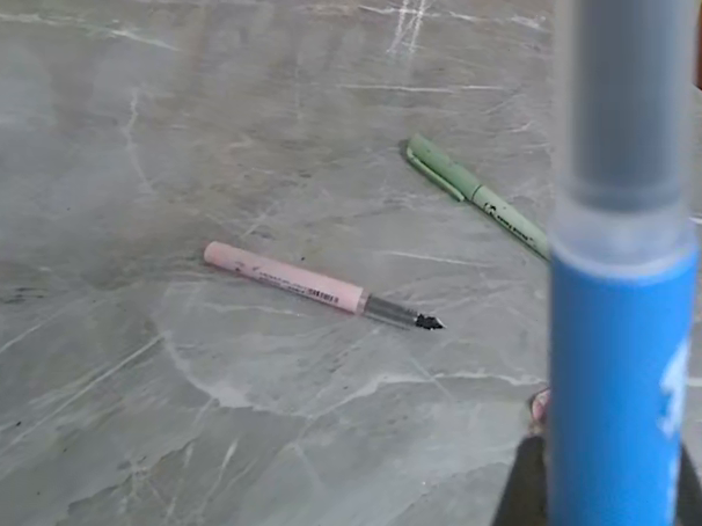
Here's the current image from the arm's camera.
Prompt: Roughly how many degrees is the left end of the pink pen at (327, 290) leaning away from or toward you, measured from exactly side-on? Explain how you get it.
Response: Ends: left (204, 250); right (441, 328)
Axis, right to left (right, down, forward): [-0.94, -0.33, 0.08]
Result: away by 6 degrees

